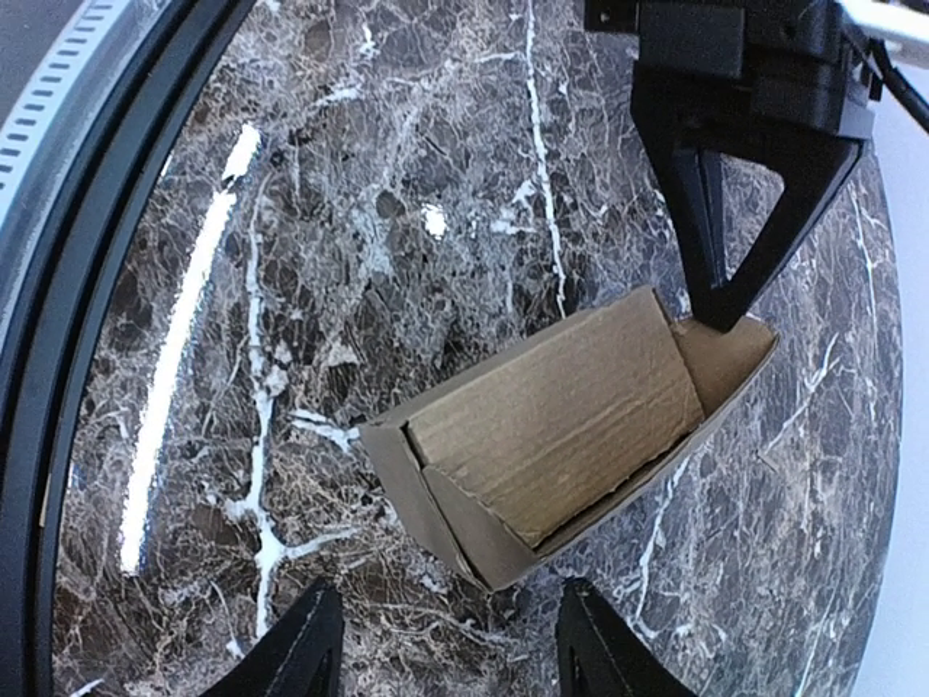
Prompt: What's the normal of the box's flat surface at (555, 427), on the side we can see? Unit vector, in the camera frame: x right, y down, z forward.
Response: [0.24, -0.23, -0.94]

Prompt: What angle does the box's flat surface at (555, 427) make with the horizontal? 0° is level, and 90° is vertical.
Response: 6°

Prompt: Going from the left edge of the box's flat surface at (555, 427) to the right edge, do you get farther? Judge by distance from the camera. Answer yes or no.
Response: yes

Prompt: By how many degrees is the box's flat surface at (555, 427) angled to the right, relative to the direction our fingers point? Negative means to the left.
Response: 16

